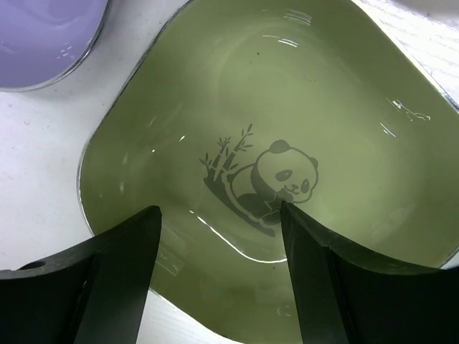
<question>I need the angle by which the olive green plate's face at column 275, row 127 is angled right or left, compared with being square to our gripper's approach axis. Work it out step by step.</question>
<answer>Normal (right, down, forward): [-0.11, 0.33, -0.94]
Fingers: [0.00, -0.76, 0.65]
Result: 7° left</answer>
